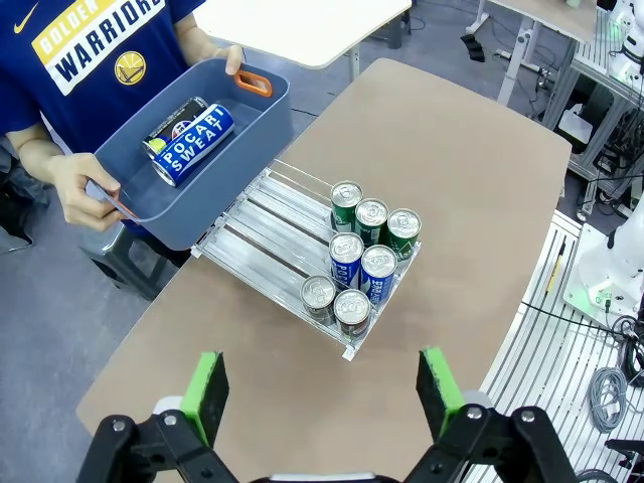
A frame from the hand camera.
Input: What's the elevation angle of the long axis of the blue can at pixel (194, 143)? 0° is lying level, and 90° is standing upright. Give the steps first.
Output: Ends: left (160, 176); right (228, 111)
Axis, right to left (right, down, forward): (-0.60, 0.74, -0.31)
Up: (-0.09, -0.45, -0.89)
Result: 1 degree
